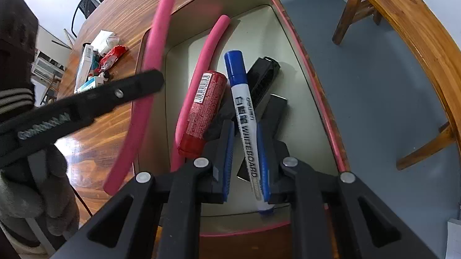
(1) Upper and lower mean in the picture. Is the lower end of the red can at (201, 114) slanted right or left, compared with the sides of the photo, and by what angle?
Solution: 20 deg left.
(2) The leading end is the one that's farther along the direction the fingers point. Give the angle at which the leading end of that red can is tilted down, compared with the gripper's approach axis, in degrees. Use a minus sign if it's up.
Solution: -56
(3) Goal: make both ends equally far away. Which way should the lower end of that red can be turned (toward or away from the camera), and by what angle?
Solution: Turn it 3 deg away from the camera.
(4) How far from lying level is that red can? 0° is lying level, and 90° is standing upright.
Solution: 1 deg.
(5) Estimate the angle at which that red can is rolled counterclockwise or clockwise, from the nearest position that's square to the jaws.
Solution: 21 deg clockwise.
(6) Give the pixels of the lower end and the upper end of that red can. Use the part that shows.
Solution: (186, 157) and (217, 71)
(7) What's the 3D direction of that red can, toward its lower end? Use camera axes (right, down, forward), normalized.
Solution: x=-0.32, y=0.95, z=-0.03
